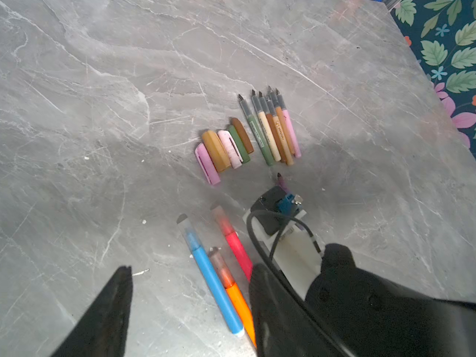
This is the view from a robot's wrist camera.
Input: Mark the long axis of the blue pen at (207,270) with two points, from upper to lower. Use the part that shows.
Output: (180,215) and (240,336)
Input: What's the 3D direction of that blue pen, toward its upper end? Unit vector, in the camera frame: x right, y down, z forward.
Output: (-0.53, -0.85, 0.06)
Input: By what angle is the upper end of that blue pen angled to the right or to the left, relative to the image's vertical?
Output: to the left by 27 deg
